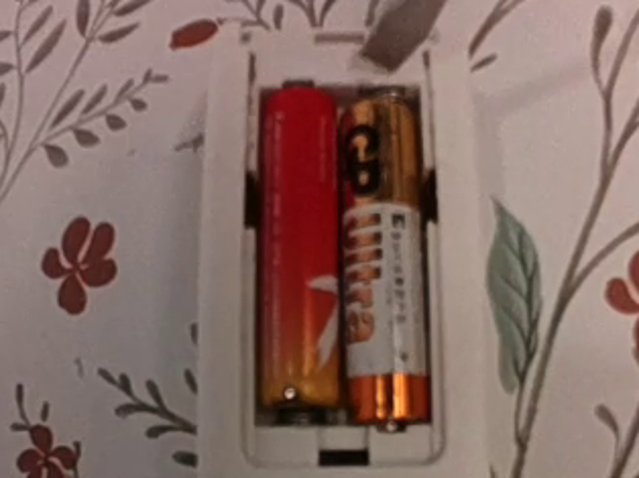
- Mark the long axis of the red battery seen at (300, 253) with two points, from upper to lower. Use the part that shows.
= (302, 86) and (299, 420)
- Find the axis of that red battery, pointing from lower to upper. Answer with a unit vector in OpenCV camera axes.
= x=0.00, y=-0.95, z=0.31
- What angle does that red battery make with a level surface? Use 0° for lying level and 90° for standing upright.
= 1 degree
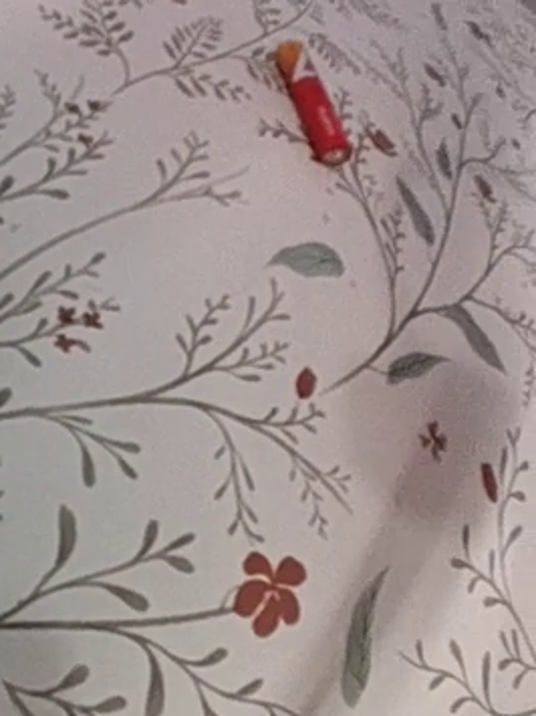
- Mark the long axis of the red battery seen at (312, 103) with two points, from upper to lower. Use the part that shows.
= (284, 42) and (337, 165)
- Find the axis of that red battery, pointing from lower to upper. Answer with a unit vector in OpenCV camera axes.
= x=-0.19, y=-0.94, z=0.28
